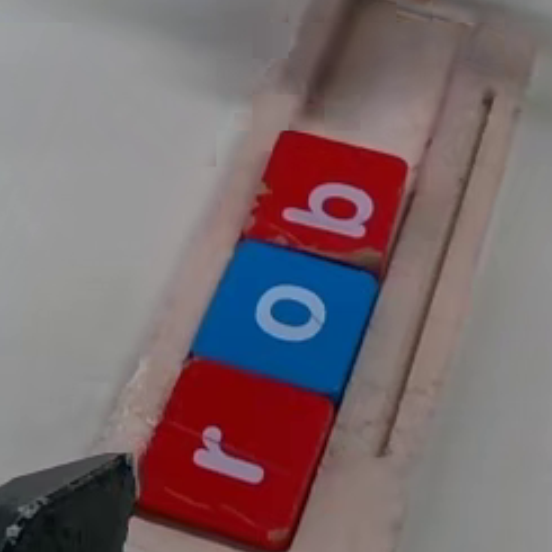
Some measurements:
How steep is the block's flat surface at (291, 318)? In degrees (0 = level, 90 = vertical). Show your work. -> Normal (right, down, forward): x=0.00, y=-0.58, z=-0.81
Up: x=0.00, y=-0.57, z=-0.82
Result: 1°.
